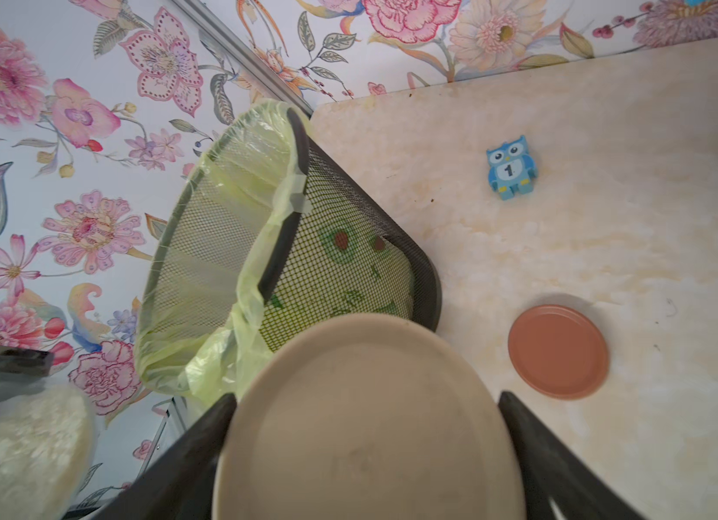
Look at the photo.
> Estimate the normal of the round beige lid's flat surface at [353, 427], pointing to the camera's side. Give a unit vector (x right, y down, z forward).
[-0.03, -0.32, -0.95]
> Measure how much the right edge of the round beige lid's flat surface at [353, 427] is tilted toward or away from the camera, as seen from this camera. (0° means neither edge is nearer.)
Toward the camera by 3 degrees.
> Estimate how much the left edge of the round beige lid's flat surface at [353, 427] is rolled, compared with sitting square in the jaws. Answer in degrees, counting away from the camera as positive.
0
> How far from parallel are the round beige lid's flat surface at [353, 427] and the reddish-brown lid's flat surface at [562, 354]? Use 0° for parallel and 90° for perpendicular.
38 degrees.
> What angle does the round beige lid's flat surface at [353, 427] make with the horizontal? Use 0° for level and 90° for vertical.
37 degrees.
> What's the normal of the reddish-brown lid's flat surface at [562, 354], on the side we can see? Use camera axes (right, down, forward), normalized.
[-0.64, -0.28, -0.72]
